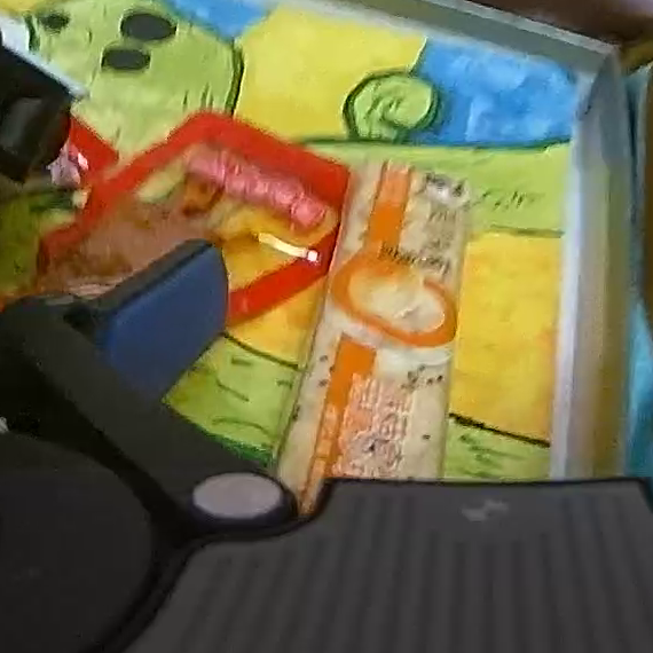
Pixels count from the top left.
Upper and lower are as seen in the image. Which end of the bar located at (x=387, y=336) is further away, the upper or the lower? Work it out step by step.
Ends: lower (x=357, y=503); upper (x=418, y=168)
Axis, upper to lower (right, down, forward): (-0.20, 0.78, -0.60)
Result: upper
